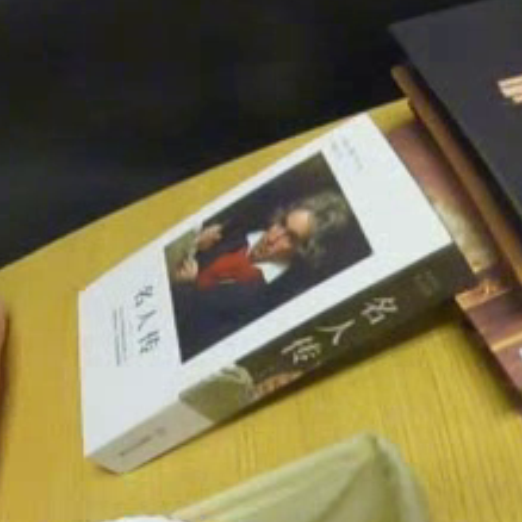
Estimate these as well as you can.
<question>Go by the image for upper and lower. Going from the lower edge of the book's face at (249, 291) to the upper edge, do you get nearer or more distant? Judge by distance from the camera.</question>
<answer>more distant</answer>
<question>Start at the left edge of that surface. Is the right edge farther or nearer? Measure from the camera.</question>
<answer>nearer</answer>
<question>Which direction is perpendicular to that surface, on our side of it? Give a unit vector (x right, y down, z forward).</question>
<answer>x=-0.57, y=-0.57, z=-0.59</answer>
